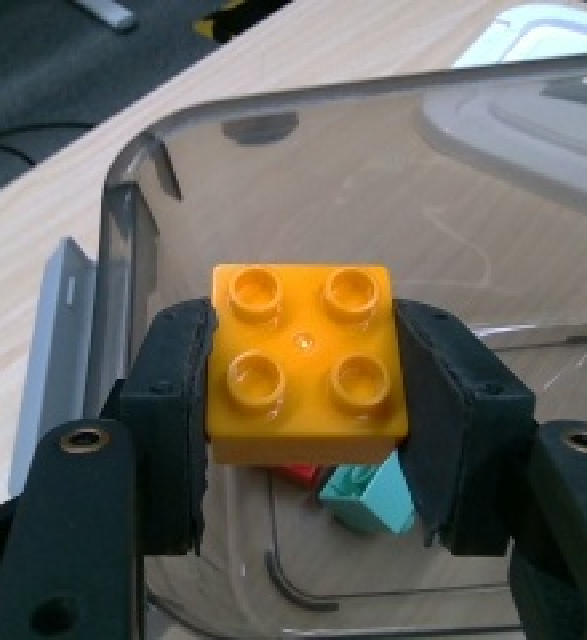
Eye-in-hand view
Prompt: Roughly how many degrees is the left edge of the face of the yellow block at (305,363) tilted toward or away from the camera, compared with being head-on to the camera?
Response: 5° toward.

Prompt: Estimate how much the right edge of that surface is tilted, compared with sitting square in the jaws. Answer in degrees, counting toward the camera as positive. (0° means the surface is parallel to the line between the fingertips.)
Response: 0

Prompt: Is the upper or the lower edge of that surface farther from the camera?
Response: Upper.

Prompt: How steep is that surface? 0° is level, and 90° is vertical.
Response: 5°.

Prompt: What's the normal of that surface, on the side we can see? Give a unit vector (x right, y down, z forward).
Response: [0.06, -0.57, -0.82]

